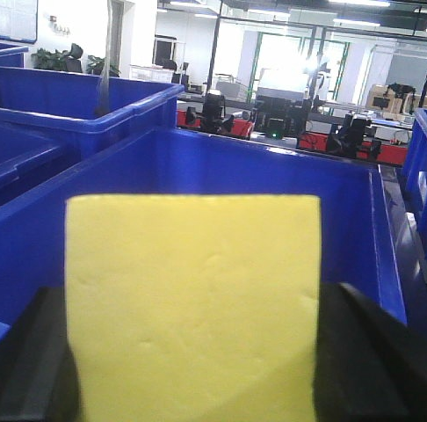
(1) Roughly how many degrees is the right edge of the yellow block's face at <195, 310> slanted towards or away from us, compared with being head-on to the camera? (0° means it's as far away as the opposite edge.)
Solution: 2 degrees away
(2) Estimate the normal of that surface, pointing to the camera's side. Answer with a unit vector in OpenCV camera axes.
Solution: x=0.08, y=0.04, z=-1.00
